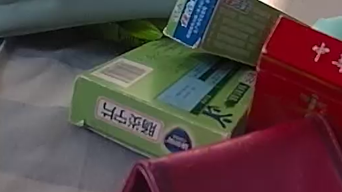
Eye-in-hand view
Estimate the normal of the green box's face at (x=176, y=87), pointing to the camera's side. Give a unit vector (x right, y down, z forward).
x=0.25, y=-0.88, z=-0.40
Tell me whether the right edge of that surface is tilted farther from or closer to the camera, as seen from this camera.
Farther from the camera
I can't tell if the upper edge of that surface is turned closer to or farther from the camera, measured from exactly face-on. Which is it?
Farther from the camera
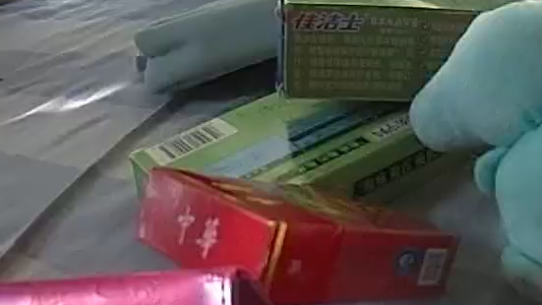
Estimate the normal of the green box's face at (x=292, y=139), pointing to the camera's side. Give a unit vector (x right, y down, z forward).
x=-0.18, y=-0.86, z=-0.48
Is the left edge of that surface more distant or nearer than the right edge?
More distant
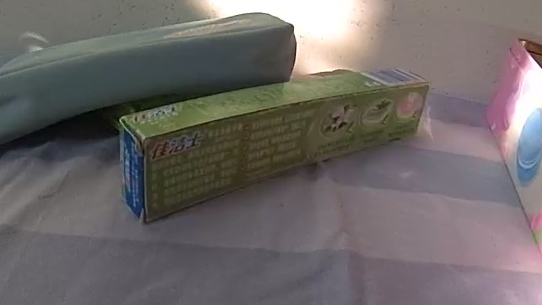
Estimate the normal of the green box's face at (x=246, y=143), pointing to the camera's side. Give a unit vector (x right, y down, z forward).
x=0.61, y=0.37, z=-0.70
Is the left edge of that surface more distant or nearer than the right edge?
Nearer
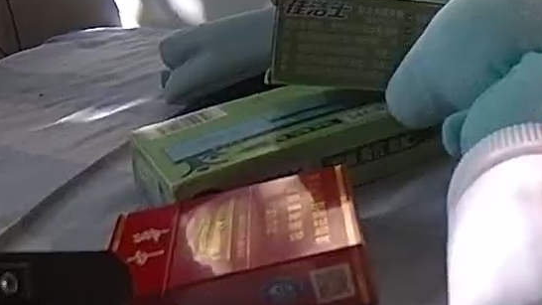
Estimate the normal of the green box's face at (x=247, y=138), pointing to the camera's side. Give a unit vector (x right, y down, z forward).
x=-0.16, y=-0.91, z=-0.37
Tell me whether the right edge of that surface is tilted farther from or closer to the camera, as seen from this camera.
Closer to the camera
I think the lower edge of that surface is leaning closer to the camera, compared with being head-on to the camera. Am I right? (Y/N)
Y
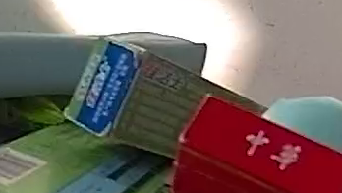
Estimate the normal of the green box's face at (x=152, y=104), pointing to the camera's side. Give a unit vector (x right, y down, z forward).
x=0.69, y=0.31, z=-0.66
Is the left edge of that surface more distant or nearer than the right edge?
Nearer
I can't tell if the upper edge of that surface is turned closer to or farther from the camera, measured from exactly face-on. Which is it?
Closer to the camera
